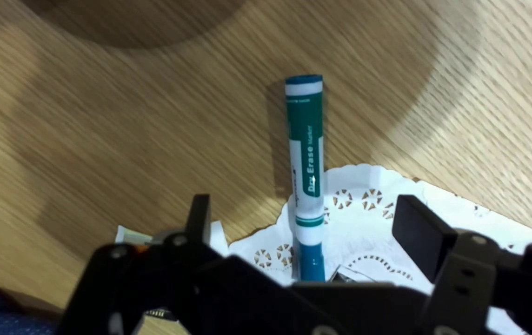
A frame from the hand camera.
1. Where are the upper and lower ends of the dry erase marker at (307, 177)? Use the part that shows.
(302, 75) and (312, 280)
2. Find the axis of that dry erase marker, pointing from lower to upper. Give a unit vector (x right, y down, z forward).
(-0.09, -0.93, -0.37)
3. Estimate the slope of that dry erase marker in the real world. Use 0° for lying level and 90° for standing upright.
3°
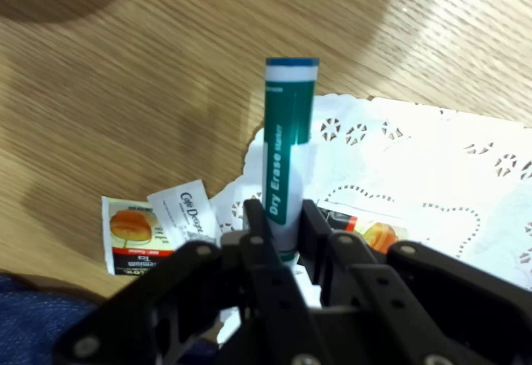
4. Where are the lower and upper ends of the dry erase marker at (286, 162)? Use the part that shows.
(279, 263) and (292, 57)
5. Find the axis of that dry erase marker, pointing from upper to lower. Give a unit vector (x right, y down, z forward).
(-0.03, 0.90, 0.44)
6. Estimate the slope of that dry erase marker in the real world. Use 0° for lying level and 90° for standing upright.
1°
